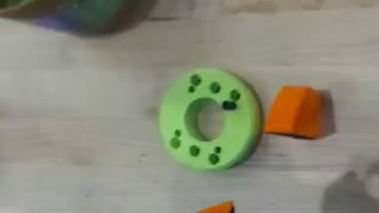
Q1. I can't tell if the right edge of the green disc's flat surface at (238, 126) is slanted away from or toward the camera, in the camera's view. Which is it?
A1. Toward the camera.

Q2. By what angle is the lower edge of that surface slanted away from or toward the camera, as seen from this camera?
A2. 5 degrees toward the camera.

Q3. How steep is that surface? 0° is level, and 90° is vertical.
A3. 1 degree.

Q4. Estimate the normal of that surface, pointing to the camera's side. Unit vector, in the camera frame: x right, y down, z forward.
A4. x=-0.49, y=-0.11, z=-0.86

